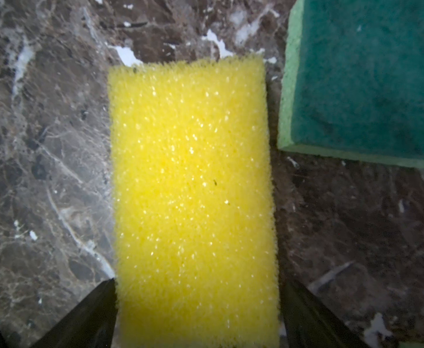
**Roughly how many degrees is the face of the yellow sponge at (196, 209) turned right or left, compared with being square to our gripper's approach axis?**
3° left

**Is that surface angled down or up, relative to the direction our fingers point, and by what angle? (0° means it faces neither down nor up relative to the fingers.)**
29° up

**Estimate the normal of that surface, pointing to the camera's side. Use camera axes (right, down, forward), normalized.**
x=0.03, y=-0.07, z=-1.00

